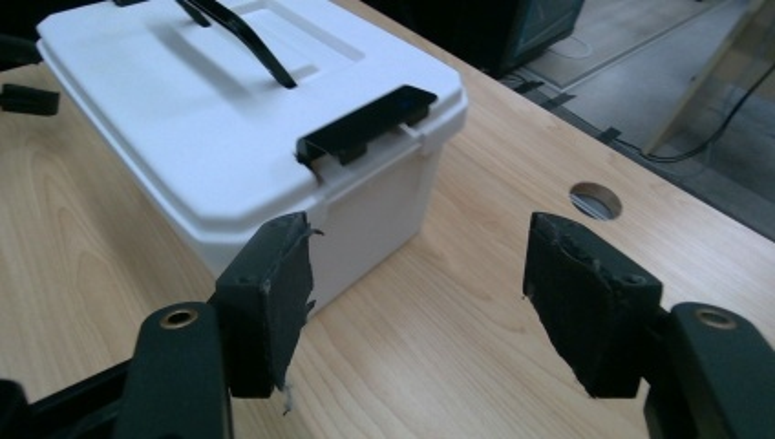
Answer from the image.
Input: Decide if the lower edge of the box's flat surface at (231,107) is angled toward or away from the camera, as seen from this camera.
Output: Toward the camera
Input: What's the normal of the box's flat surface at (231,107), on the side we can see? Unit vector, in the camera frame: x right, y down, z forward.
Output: x=0.06, y=-0.63, z=-0.77
